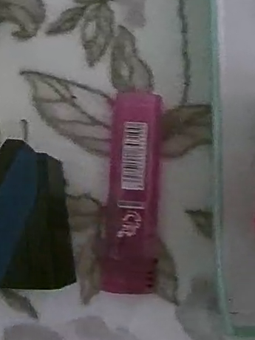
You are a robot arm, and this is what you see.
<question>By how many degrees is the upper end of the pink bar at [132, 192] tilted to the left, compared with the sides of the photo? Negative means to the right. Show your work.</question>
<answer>Ends: upper [139, 89]; lower [127, 294]
Result: -3</answer>
